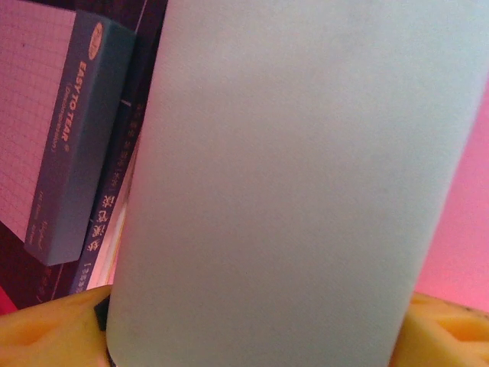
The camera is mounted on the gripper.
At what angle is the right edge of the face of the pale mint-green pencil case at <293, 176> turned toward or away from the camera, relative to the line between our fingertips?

toward by 11°

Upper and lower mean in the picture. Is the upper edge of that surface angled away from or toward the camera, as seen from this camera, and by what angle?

toward by 3°

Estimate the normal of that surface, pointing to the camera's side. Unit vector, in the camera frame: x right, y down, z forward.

x=-0.19, y=0.07, z=-0.98

